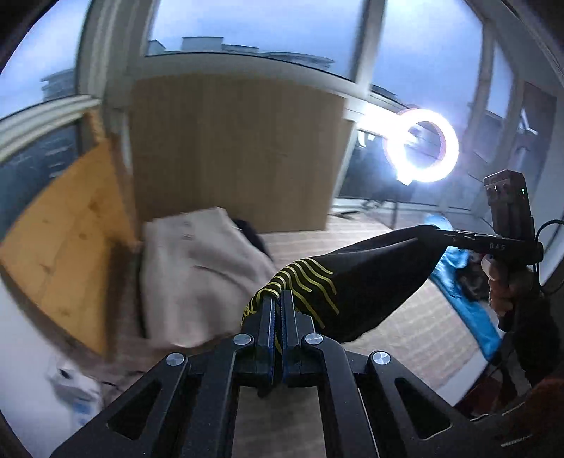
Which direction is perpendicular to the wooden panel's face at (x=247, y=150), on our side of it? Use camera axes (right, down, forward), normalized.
(0.32, 0.43, -0.85)

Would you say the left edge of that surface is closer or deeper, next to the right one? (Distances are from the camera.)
Closer.

